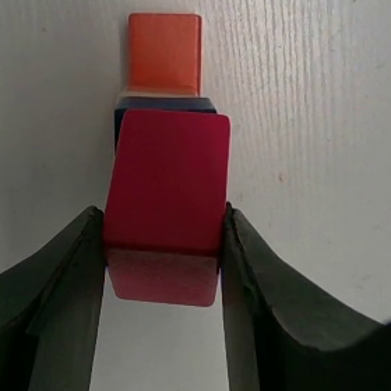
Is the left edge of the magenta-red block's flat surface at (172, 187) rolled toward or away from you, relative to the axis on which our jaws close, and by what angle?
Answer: toward me by 2 degrees
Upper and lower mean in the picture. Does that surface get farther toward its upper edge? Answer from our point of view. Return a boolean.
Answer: true
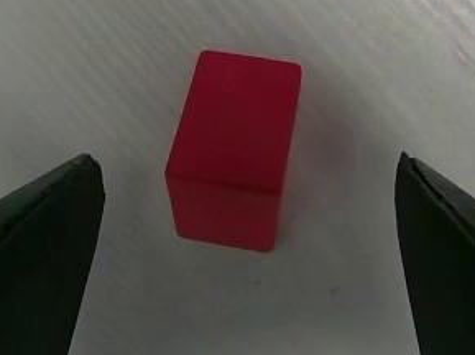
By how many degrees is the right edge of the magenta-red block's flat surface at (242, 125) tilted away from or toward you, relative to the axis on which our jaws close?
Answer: away from me by 2 degrees
